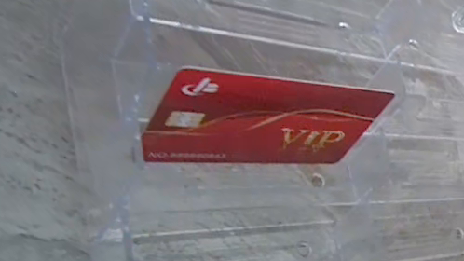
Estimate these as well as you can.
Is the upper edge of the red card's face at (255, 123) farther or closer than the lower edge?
Closer
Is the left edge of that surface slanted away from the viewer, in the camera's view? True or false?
False
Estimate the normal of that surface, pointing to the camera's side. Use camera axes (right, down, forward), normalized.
x=0.24, y=0.83, z=-0.50
